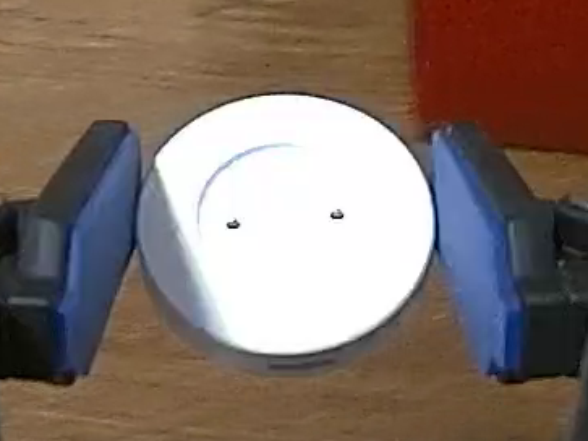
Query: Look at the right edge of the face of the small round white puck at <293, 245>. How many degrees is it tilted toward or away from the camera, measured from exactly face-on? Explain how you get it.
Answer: Normal (right, down, forward): x=-0.04, y=-0.51, z=-0.86
Result: 2° toward the camera
